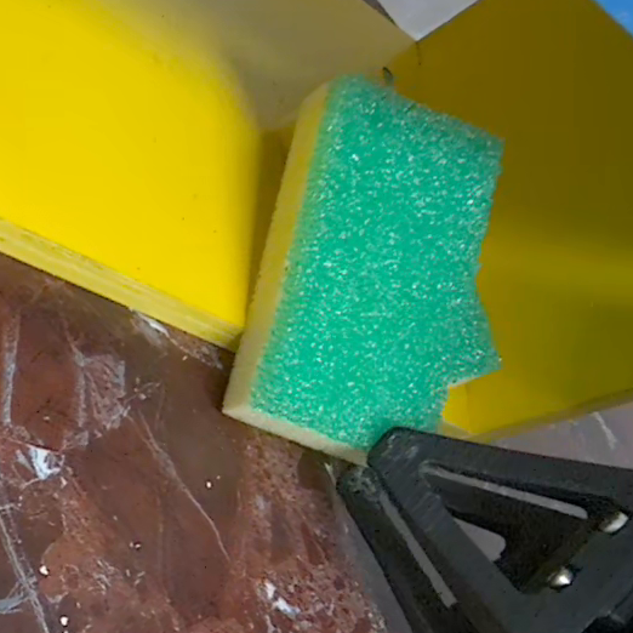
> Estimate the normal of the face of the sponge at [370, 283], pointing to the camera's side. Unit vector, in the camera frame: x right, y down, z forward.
[0.73, -0.18, -0.66]
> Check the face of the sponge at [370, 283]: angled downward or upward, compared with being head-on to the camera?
Upward
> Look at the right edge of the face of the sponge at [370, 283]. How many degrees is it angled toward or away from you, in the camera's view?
Away from me by 50 deg
